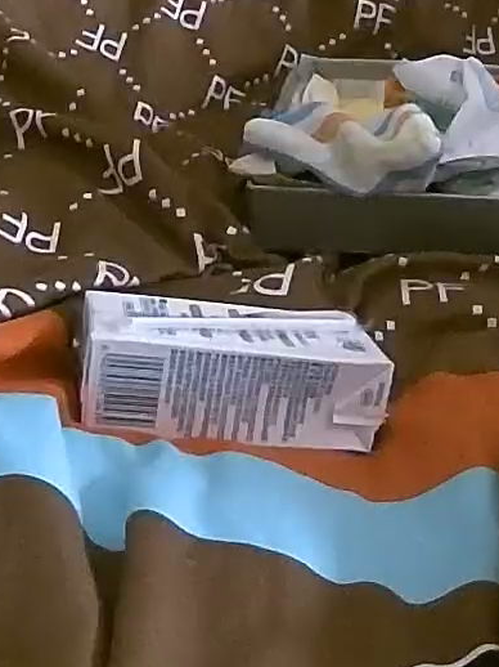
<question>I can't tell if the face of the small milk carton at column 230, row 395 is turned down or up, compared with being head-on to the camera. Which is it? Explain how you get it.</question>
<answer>Normal (right, down, forward): (0.23, 0.28, -0.93)
Result: down</answer>
